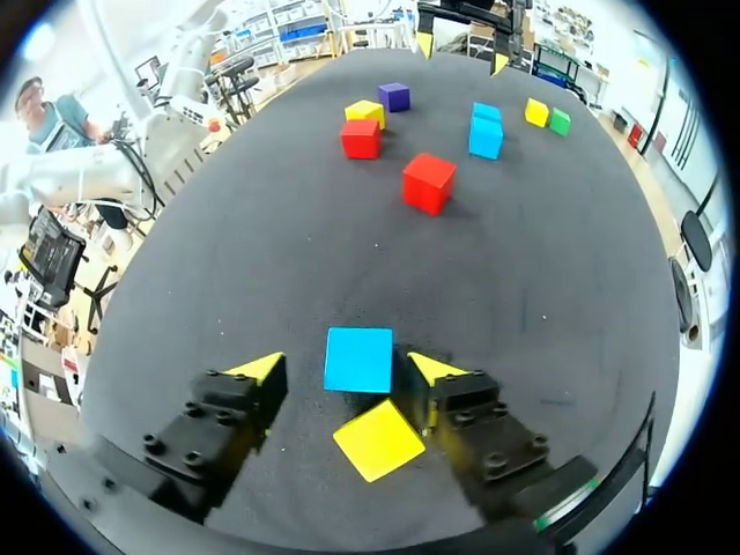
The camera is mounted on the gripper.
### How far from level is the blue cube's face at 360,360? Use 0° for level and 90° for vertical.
4°.

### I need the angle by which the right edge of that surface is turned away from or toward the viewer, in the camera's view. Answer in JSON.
{"direction": "toward", "degrees": 4}

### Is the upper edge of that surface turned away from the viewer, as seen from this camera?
Yes.

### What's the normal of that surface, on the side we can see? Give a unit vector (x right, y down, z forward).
[-0.04, -0.49, -0.87]

